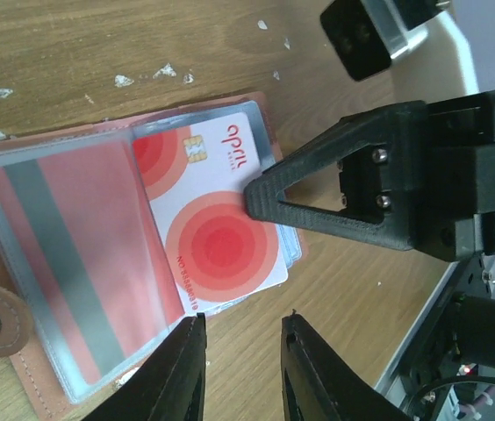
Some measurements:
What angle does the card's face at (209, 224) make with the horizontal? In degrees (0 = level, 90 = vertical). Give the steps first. Normal (right, down, forward): [0.23, 0.06, -0.97]
Up: [0.63, -0.07, -0.77]
Result: 27°
